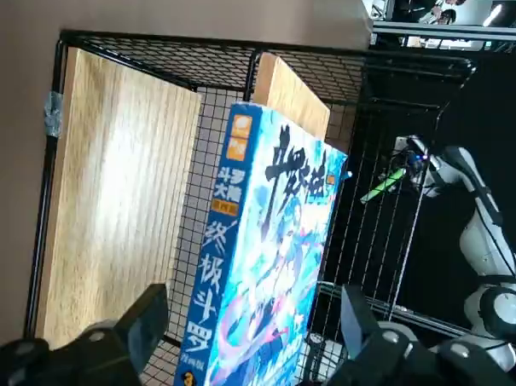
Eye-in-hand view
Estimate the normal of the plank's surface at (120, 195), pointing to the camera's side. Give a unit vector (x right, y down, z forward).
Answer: (0.89, 0.22, -0.39)
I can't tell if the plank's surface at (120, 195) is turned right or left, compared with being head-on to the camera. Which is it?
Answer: right
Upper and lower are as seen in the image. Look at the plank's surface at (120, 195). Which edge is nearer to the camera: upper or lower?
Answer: upper
